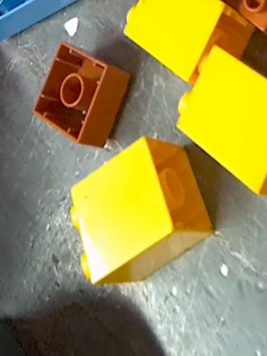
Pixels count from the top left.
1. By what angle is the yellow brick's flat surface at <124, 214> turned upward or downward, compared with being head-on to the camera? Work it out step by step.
Normal (right, down, forward): (-0.55, -0.07, -0.83)
Result: up by 3 degrees
